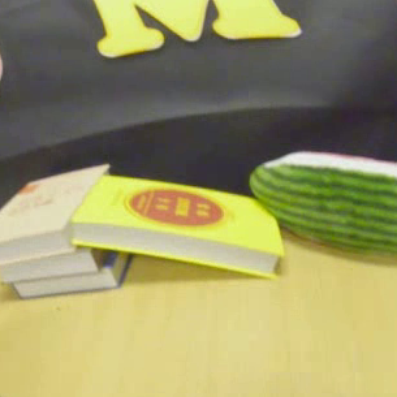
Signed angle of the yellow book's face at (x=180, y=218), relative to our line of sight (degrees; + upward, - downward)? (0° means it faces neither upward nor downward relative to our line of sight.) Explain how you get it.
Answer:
Normal (right, down, forward): x=0.14, y=-0.92, z=-0.37
Result: 65
